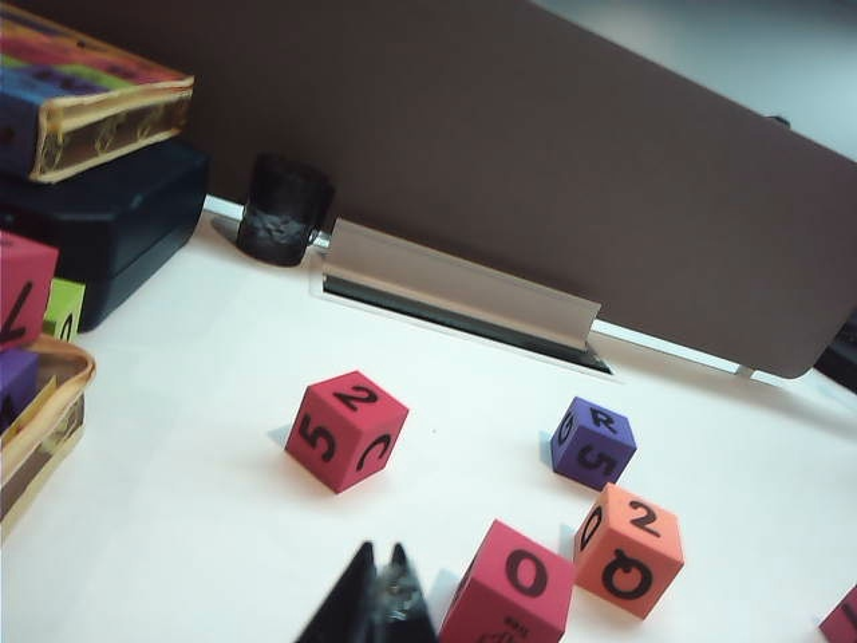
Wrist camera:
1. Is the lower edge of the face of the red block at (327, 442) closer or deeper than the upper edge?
Deeper.
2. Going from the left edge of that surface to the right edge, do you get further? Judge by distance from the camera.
No.
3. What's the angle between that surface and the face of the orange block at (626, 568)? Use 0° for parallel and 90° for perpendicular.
18°.
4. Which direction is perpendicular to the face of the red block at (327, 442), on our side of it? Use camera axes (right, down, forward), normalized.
(-0.52, 0.12, -0.85)
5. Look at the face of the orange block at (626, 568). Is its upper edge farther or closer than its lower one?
Closer.
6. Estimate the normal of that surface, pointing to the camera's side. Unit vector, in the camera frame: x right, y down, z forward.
(-0.27, 0.29, -0.92)
